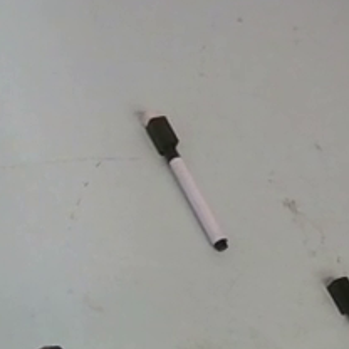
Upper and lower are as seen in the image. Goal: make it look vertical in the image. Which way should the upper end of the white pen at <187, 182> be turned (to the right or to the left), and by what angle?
turn it right by 28 degrees
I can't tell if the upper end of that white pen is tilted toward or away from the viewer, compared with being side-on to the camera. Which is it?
away
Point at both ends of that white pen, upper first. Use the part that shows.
<149, 113> and <223, 249>
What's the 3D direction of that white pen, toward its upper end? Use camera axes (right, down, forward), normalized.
(-0.43, -0.81, 0.41)
